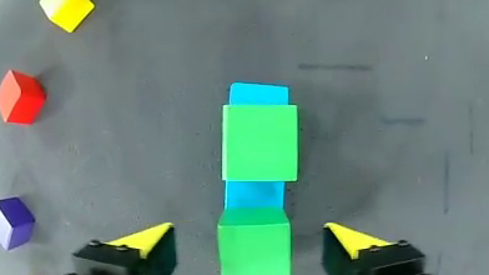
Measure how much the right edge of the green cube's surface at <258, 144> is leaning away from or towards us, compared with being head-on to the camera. 0 degrees
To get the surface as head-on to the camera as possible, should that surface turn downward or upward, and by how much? Turn it down by 1 degree
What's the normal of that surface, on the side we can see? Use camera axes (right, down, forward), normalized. [-0.05, -0.04, -1.00]
